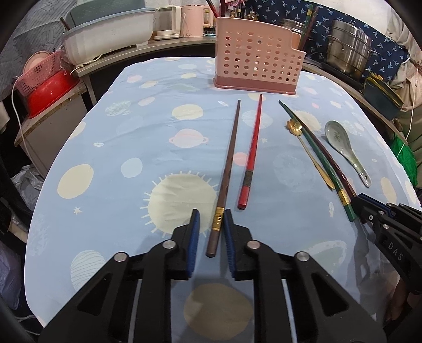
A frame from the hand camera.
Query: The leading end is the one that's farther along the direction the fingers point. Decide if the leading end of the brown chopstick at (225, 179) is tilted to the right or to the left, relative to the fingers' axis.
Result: To the right.
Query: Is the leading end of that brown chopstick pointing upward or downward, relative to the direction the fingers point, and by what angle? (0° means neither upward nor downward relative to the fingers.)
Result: Upward by 35°.
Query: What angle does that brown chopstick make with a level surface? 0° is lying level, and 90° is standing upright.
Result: 1°.
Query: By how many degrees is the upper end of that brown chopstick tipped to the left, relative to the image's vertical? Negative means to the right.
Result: -11
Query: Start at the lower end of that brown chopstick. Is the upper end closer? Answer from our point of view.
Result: No.
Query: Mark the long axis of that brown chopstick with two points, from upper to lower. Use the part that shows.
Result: (239, 99) and (209, 257)
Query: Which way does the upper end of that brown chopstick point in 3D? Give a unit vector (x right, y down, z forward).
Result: (0.20, -0.75, 0.63)
